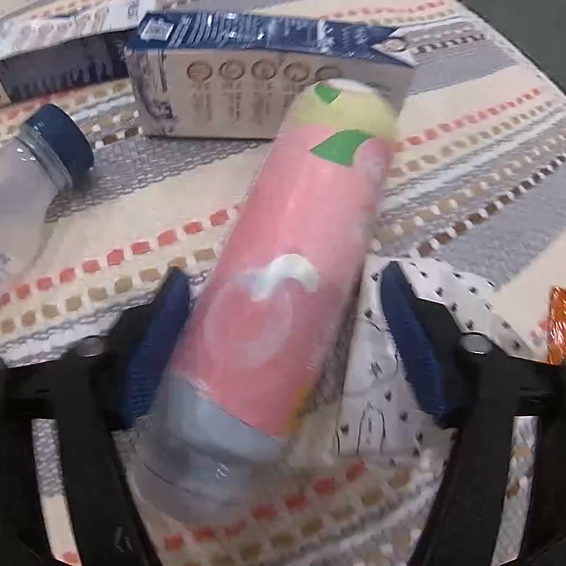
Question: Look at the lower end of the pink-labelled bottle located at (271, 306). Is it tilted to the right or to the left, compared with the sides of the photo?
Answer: left

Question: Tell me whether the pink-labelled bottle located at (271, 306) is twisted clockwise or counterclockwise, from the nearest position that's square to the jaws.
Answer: CW

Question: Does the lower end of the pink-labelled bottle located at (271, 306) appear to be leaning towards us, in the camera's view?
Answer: yes

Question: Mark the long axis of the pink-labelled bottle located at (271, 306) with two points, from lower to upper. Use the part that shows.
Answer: (171, 516) and (363, 85)

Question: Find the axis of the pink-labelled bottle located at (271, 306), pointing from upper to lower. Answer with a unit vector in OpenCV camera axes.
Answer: (-0.39, 0.90, -0.18)

